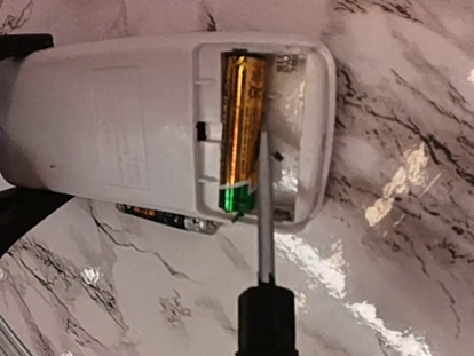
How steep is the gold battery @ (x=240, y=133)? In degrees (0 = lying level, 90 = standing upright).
0°
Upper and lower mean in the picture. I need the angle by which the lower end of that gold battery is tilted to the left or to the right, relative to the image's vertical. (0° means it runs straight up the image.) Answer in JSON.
{"direction": "left", "degrees": 1}
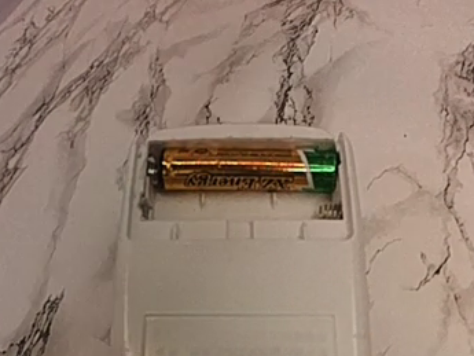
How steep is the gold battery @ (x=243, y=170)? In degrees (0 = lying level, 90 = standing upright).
14°
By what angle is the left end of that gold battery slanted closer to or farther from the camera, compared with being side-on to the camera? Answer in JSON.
{"direction": "none", "degrees": 0}
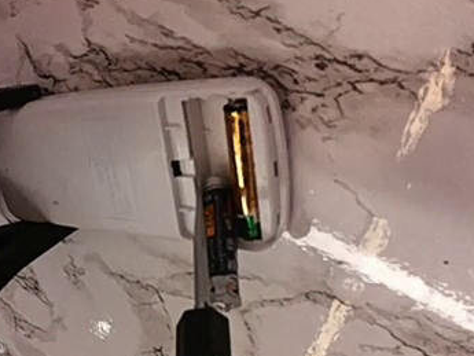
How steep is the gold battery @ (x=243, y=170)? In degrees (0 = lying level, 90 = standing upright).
6°
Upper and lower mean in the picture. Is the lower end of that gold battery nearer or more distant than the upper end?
more distant
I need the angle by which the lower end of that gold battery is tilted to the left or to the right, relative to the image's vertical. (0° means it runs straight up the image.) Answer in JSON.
{"direction": "right", "degrees": 7}
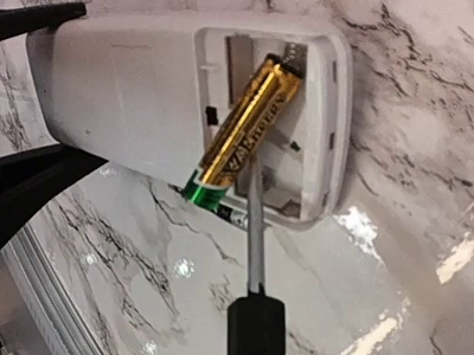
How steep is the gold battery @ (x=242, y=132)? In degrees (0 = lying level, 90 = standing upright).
13°
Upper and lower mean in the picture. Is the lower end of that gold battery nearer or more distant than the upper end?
more distant
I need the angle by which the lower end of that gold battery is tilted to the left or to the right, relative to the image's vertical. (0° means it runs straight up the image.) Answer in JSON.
{"direction": "left", "degrees": 33}
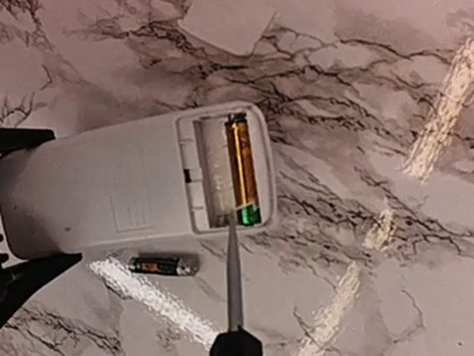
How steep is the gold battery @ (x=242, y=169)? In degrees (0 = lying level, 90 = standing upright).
8°
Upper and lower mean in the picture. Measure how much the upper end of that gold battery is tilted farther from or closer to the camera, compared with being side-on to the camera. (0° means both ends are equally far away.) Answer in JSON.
{"direction": "closer", "degrees": 2}
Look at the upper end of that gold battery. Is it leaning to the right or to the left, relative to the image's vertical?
left
